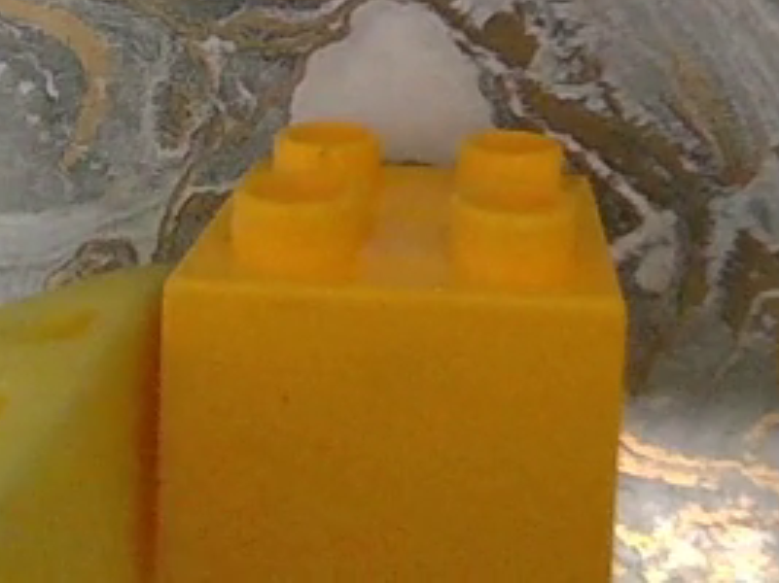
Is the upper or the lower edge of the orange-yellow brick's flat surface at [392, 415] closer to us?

Upper

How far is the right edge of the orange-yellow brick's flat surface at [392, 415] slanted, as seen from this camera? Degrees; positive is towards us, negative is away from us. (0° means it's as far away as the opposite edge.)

7

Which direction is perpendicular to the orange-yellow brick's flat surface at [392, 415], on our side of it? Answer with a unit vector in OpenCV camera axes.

(-0.12, 0.39, -0.91)

